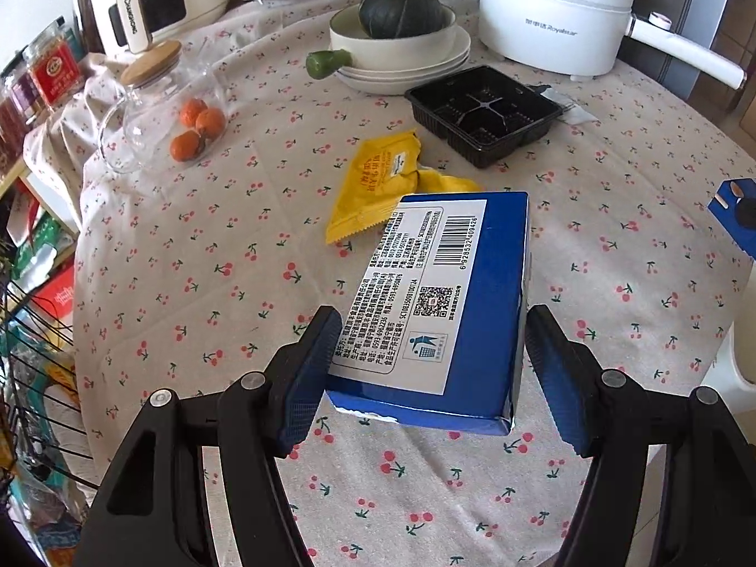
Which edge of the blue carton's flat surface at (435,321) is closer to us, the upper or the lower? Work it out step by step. Normal (right, down, forward): (-0.34, -0.55, -0.76)
Result: Lower.
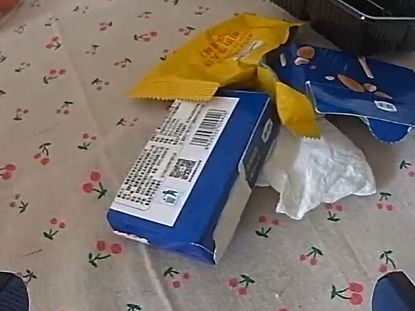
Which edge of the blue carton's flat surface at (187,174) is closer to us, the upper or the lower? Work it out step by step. Normal (right, down, forward): (-0.33, -0.59, -0.73)
Result: Lower.
